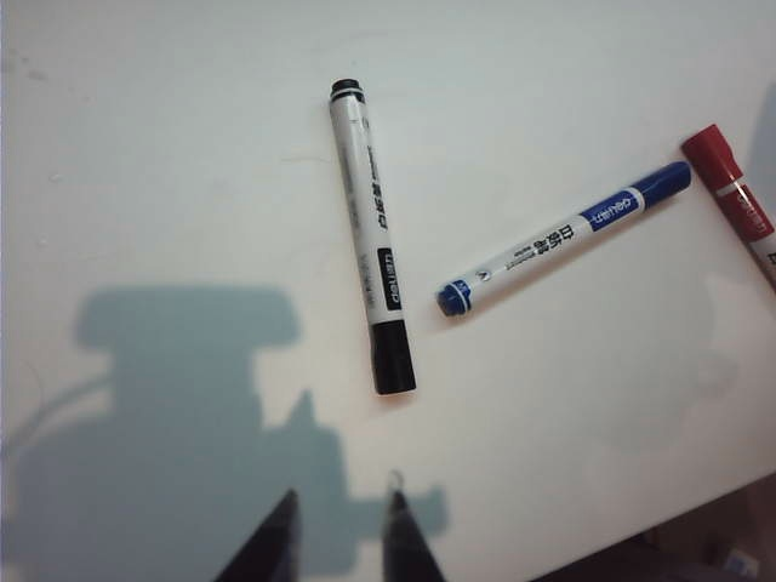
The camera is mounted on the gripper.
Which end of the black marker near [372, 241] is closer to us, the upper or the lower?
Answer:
Lower.
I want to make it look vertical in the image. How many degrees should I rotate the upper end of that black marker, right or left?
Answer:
Turn it 10° right.
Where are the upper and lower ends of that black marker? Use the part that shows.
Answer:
[343, 79] and [399, 392]
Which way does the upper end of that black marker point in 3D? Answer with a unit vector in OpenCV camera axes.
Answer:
x=-0.18, y=-0.97, z=0.16
